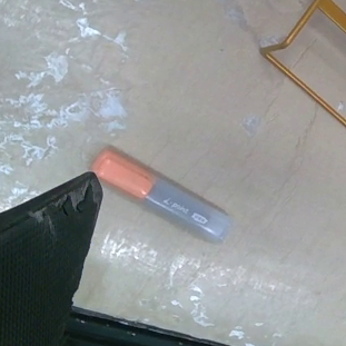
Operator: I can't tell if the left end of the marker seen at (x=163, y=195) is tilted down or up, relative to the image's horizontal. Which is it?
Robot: Up.
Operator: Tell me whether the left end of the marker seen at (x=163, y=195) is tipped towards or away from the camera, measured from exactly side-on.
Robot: Towards.
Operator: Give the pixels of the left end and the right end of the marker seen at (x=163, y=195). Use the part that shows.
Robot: (x=97, y=156) and (x=227, y=233)
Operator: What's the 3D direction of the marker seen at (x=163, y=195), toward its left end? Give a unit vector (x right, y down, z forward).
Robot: (-0.82, -0.52, -0.23)
